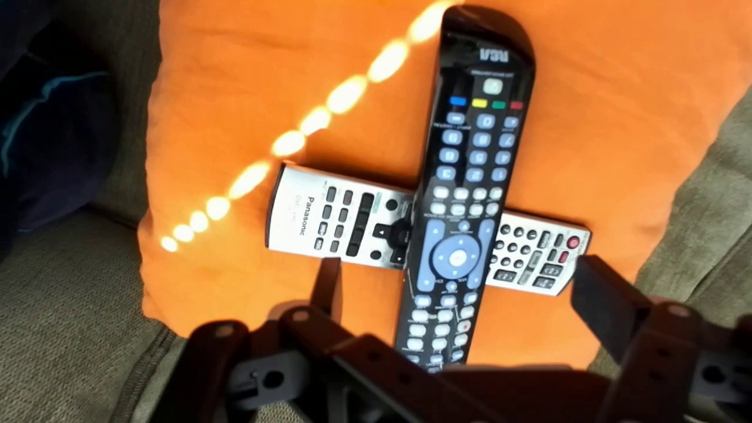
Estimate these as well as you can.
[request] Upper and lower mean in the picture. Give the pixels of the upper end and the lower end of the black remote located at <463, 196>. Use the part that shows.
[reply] <501, 8> and <427, 371>
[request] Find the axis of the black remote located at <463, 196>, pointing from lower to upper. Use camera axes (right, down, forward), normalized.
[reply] (0.13, -0.95, -0.29)
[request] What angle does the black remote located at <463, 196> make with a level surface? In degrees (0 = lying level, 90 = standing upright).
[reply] 9°
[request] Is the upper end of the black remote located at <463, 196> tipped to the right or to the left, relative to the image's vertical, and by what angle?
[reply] Right by 12°
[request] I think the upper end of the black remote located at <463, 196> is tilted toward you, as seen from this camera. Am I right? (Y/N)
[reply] Y
